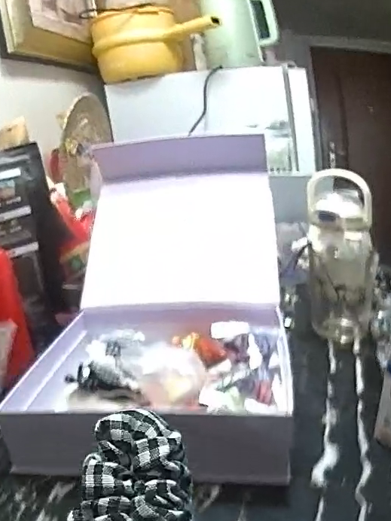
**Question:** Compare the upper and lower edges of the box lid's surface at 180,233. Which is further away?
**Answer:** Upper.

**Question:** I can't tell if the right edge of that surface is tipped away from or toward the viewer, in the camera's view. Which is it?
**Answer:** Toward.

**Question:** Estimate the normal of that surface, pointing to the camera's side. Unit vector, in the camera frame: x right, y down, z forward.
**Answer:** x=-0.13, y=-0.60, z=-0.79

